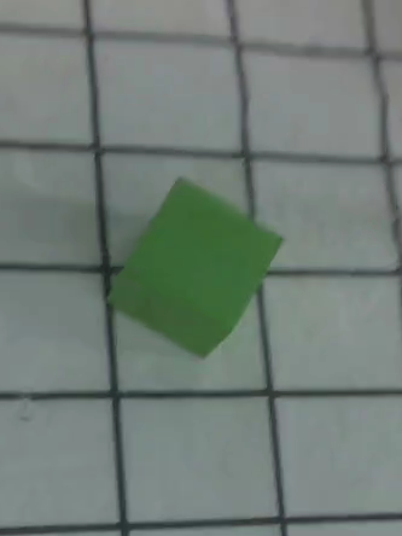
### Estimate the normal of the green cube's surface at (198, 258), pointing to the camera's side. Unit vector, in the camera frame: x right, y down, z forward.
(0.24, -0.39, -0.89)

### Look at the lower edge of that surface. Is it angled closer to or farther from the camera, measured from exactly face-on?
Closer.

